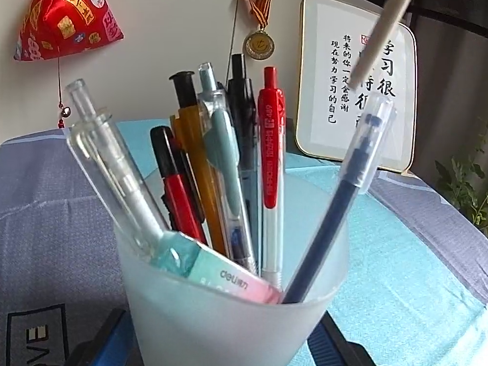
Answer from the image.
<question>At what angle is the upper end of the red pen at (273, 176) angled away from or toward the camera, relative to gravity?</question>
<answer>26° away</answer>
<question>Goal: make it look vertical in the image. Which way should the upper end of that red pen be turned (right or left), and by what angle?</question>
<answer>Turn it 1° right</answer>
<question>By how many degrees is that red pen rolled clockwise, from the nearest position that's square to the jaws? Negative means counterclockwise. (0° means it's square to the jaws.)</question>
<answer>-2</answer>
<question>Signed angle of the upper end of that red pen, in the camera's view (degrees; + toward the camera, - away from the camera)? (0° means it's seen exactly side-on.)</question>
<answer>1</answer>
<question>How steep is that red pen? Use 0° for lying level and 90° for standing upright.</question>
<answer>60°</answer>
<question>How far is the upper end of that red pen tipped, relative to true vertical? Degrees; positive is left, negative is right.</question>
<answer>16</answer>
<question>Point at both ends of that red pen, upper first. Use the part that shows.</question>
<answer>(269, 66) and (272, 287)</answer>
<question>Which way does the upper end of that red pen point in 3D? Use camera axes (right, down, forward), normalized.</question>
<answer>x=-0.01, y=-1.00, z=-0.03</answer>
